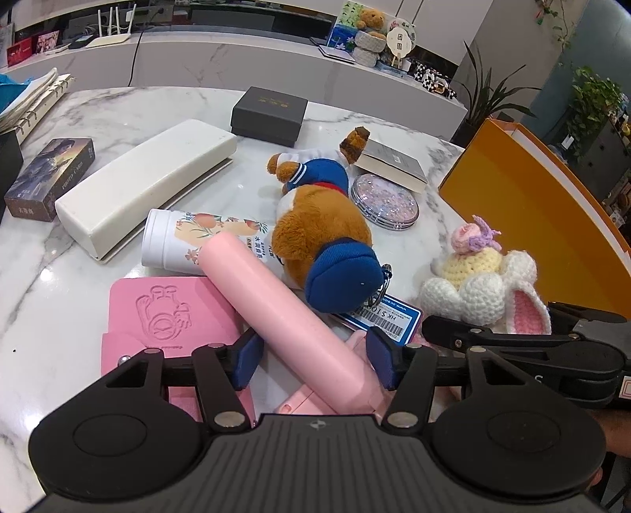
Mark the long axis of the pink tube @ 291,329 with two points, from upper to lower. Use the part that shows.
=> 210,238 and 377,413
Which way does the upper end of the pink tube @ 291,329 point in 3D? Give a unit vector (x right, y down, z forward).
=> x=-0.70, y=-0.67, z=0.25
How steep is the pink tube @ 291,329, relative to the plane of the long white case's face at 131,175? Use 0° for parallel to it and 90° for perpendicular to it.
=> 1°
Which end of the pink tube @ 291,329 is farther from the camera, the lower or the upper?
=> Upper
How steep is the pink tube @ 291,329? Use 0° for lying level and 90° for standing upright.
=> 2°
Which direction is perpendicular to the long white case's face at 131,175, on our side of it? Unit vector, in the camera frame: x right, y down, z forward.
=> x=0.29, y=-0.60, z=-0.74
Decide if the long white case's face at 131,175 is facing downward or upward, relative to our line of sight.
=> Up
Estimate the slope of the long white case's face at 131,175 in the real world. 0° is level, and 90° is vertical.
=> 1°
